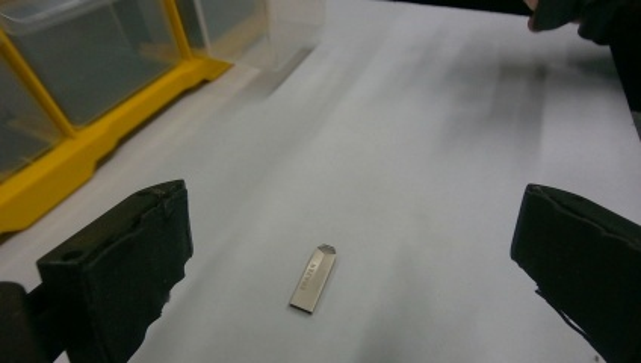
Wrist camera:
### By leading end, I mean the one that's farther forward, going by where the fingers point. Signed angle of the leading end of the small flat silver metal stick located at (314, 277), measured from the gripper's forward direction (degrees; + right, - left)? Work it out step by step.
Ends: upper (330, 245); lower (298, 310)
Axis, lower to upper (right, down, forward): (0.39, -0.64, 0.66)
Fingers: (0.00, -0.30, 0.95)
Result: 25

